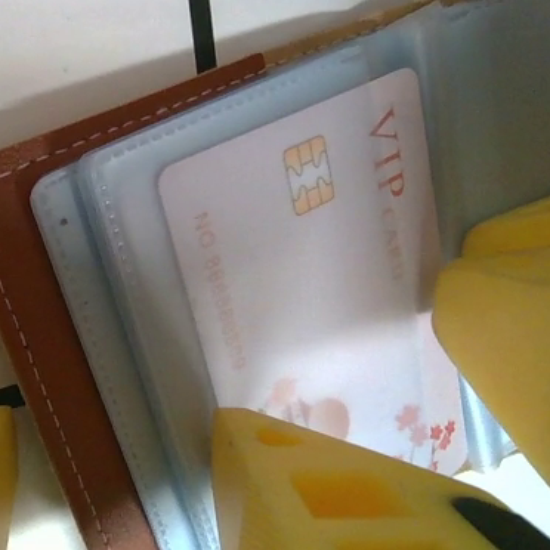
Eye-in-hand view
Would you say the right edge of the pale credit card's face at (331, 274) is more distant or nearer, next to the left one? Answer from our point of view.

More distant.

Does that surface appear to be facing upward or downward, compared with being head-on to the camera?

Down.

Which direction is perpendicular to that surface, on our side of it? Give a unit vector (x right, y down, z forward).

(0.64, 0.21, -0.74)

